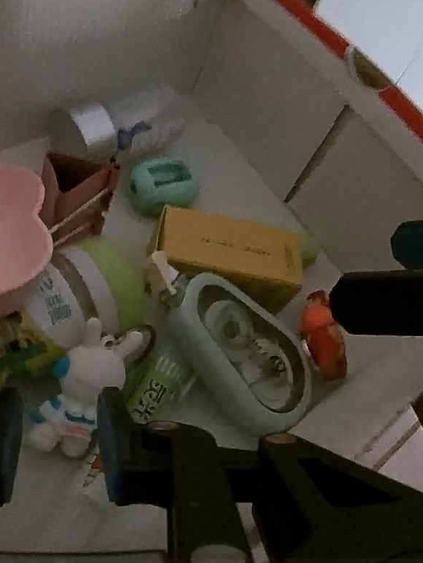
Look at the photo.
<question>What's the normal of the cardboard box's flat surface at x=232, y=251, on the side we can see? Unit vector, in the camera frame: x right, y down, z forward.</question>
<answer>x=0.36, y=-0.52, z=-0.77</answer>
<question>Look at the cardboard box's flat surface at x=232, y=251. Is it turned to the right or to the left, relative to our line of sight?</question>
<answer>right</answer>
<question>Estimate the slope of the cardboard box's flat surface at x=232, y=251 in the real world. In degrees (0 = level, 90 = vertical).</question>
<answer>3°</answer>
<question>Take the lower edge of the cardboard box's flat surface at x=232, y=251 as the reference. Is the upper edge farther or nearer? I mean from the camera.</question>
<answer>farther</answer>
